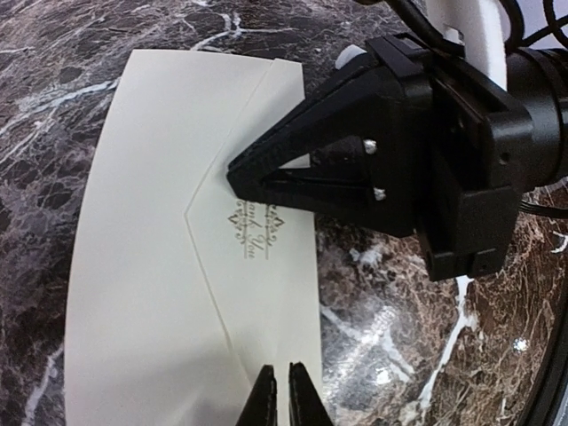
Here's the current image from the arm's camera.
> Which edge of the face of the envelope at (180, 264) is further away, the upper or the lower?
The upper edge
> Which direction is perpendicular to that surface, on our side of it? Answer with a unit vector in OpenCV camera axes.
(0.24, -0.37, -0.90)
